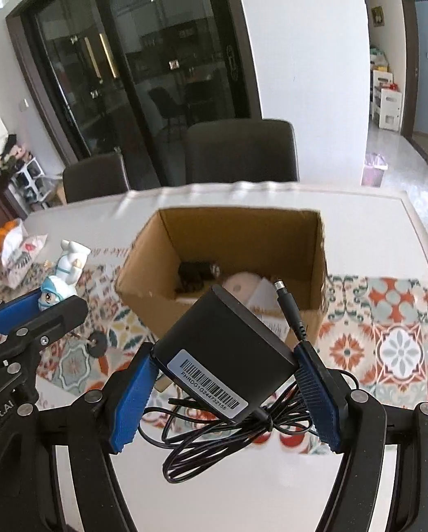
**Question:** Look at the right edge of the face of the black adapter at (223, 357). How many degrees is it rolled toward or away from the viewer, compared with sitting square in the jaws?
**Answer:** 2° toward.

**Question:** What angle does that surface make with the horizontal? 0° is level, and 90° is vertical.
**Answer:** 40°.

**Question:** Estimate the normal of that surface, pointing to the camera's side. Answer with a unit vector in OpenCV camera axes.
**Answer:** (-0.07, -0.03, -1.00)

